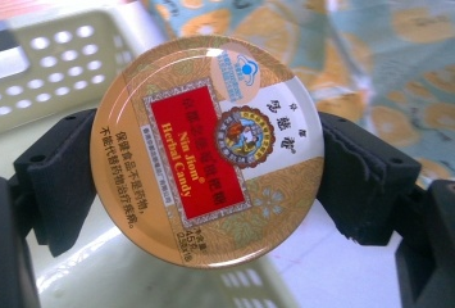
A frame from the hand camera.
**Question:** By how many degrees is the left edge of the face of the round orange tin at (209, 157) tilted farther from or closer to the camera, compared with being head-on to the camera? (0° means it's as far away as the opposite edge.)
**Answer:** 8° closer

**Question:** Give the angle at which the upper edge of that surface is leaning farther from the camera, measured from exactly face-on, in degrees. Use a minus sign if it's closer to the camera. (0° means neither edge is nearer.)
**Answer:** 4

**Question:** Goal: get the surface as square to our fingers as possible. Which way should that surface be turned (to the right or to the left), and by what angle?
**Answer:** Turn it 3° left

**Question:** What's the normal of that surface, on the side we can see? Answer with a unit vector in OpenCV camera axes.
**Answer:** [0.20, -0.08, -0.98]

